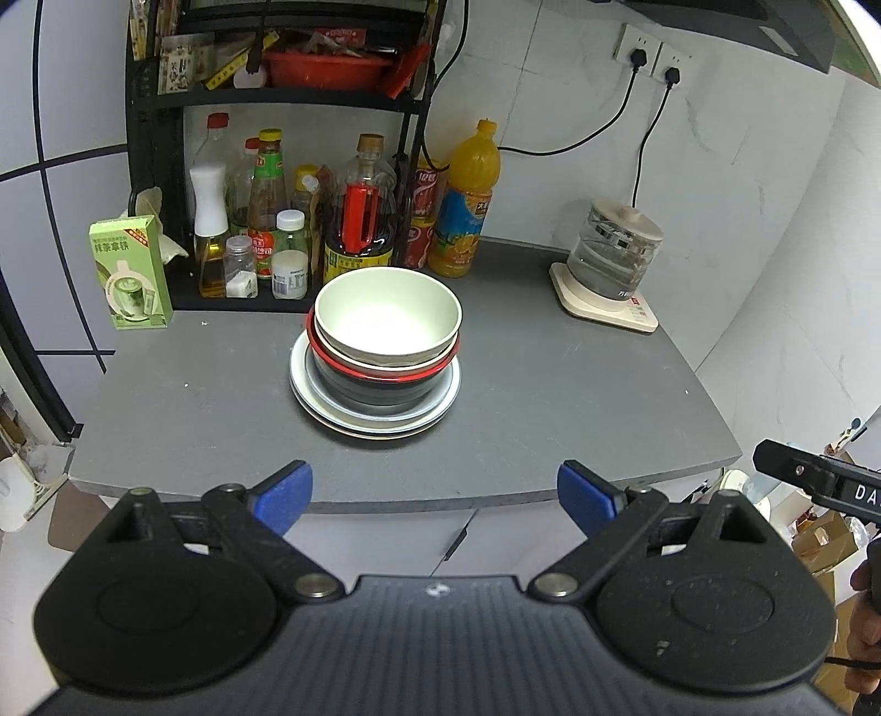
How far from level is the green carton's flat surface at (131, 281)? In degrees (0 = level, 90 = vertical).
89 degrees
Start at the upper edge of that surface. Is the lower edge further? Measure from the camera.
yes
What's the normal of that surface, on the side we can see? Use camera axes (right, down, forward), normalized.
(0.24, 0.70, -0.67)
